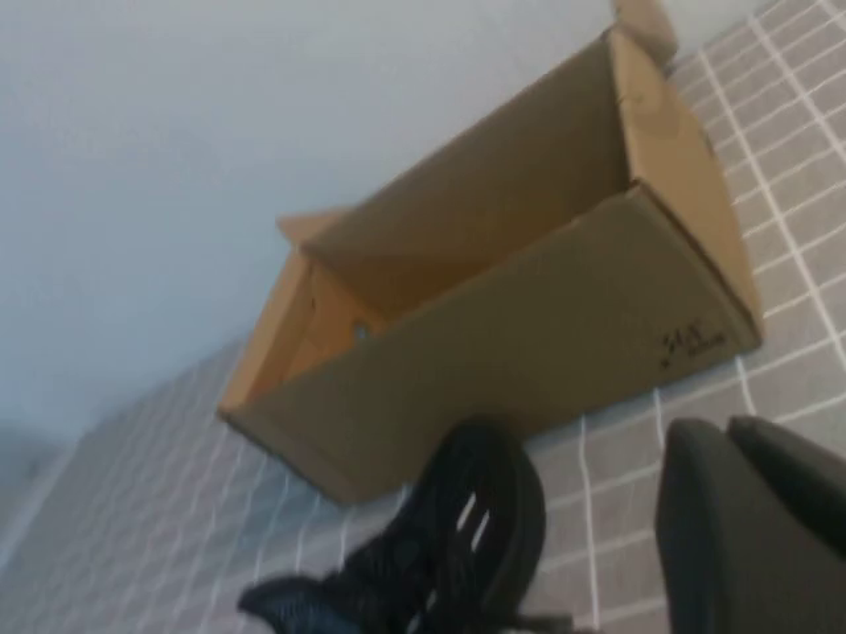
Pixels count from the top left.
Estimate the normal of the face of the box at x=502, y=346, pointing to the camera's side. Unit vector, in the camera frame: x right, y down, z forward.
(-0.11, 0.67, -0.73)
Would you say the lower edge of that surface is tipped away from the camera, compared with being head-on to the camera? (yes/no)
Yes.
